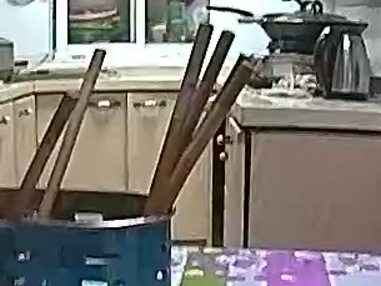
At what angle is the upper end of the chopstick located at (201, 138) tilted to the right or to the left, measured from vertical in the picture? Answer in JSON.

{"direction": "right", "degrees": 32}

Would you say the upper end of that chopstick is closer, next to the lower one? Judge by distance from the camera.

yes

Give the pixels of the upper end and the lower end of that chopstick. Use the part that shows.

(252, 58) and (151, 218)

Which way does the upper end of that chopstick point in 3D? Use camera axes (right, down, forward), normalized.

[0.51, -0.83, -0.25]

